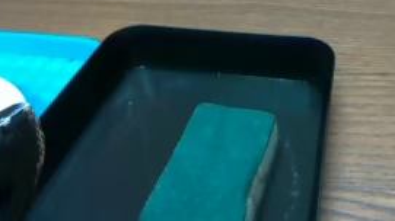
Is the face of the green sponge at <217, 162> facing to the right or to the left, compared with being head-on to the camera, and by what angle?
7 deg left

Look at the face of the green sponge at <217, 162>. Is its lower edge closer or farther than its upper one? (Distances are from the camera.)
closer

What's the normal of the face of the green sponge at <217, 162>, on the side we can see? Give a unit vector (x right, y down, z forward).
x=-0.12, y=-0.72, z=-0.68

